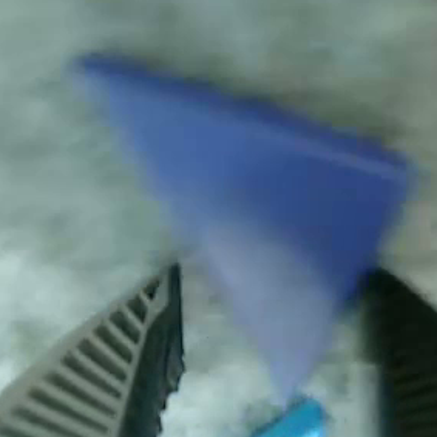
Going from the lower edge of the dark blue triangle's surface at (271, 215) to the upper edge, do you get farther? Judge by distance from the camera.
no
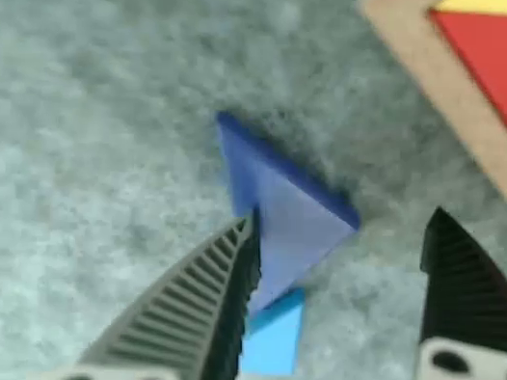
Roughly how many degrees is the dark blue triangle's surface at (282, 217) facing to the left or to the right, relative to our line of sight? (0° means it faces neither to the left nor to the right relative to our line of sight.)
left by 12°
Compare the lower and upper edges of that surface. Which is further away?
lower
